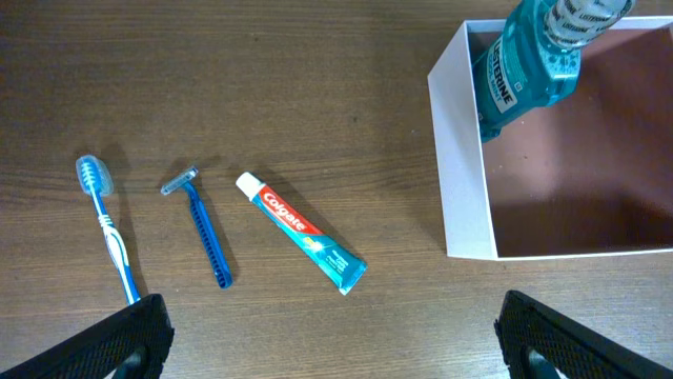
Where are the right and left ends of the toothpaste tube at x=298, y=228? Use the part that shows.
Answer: x=357, y=281 and x=240, y=176
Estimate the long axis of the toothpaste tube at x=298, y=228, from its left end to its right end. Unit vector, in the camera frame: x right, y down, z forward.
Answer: (0.74, 0.67, 0.02)
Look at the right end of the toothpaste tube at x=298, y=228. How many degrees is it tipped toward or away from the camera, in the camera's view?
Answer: away by 1 deg
